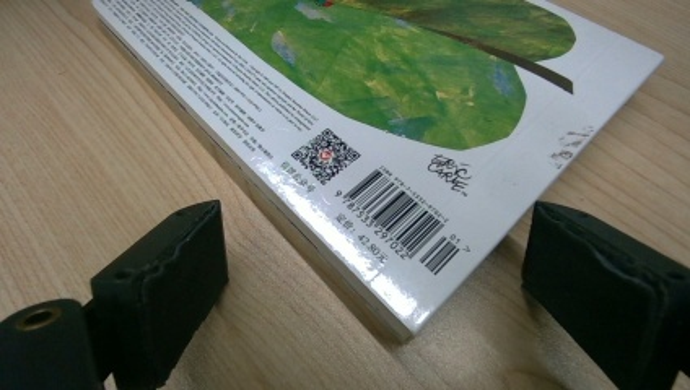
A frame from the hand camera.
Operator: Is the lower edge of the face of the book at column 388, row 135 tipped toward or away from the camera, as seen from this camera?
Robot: Toward.
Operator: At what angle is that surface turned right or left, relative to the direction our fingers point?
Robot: Left by 3°.
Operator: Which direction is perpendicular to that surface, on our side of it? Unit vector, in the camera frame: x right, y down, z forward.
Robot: (-0.02, -0.46, -0.89)
